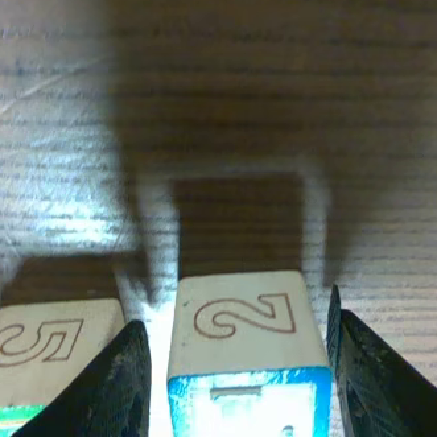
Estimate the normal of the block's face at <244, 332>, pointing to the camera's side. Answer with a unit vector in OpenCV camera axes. x=-0.07, y=-0.86, z=-0.51
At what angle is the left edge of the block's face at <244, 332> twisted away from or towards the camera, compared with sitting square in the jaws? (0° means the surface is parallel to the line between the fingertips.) Away by 3 degrees
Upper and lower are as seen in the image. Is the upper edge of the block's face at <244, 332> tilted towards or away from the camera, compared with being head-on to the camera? Away
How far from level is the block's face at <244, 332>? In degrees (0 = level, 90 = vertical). 86 degrees
